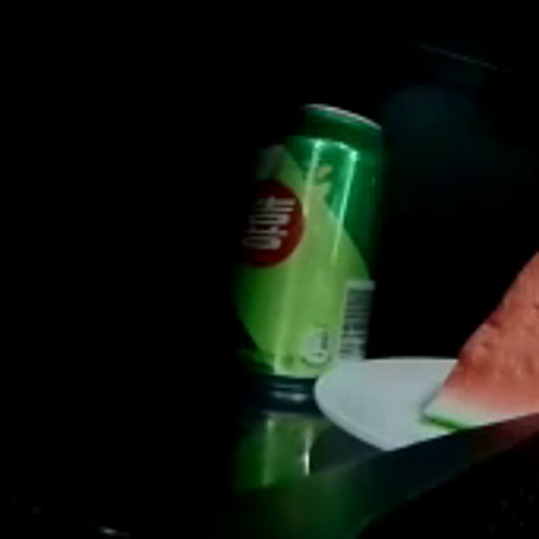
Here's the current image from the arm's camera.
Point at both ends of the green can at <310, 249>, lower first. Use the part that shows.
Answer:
<295, 395> and <337, 110>
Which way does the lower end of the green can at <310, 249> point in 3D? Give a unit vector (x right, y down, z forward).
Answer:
(-0.14, 0.99, -0.04)
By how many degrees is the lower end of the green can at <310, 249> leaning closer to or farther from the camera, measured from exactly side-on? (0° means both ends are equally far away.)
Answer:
closer by 6°
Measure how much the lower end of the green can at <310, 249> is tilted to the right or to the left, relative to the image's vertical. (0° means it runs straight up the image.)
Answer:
left by 8°
